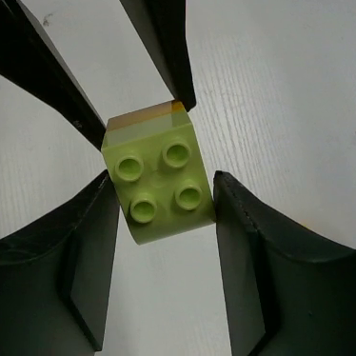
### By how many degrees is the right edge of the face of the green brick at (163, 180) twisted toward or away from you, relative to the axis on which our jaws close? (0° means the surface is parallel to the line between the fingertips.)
5 degrees away

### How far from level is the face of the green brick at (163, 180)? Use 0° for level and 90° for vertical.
32 degrees

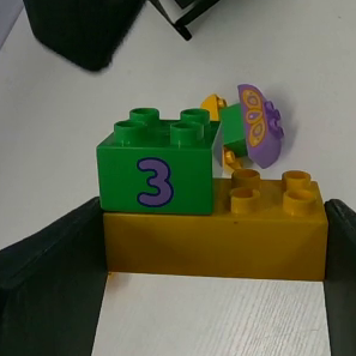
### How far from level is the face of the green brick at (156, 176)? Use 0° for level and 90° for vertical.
42 degrees

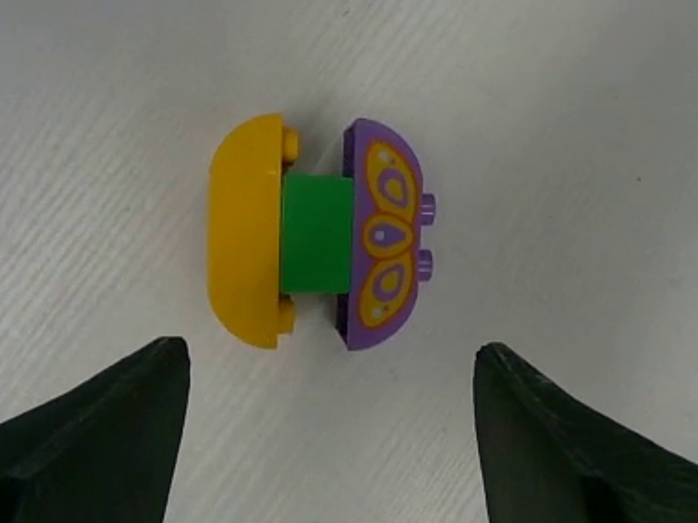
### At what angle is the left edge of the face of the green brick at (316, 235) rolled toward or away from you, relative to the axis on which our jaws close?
8 degrees toward

